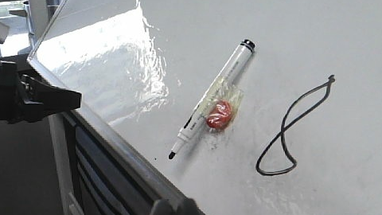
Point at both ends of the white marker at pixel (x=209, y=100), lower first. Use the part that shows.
(x=168, y=158) and (x=250, y=41)
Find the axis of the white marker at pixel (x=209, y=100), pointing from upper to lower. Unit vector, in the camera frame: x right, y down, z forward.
x=-0.57, y=0.82, z=0.01
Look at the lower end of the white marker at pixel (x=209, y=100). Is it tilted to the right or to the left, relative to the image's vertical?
To the left.
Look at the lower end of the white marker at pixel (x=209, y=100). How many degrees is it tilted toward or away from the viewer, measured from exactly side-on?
Toward the viewer by 2°.
